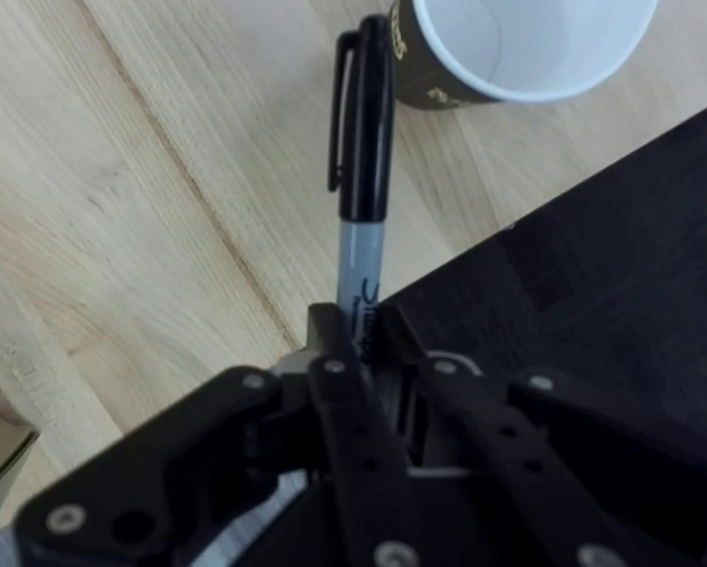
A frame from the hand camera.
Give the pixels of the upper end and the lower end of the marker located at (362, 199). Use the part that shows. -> (364, 15) and (359, 367)
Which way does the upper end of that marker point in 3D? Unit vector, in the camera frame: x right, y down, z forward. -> [0.01, -0.94, -0.34]
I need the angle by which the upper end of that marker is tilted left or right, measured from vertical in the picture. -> right by 1°
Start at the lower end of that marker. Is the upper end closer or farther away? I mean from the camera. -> closer
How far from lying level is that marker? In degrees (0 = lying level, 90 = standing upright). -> 11°
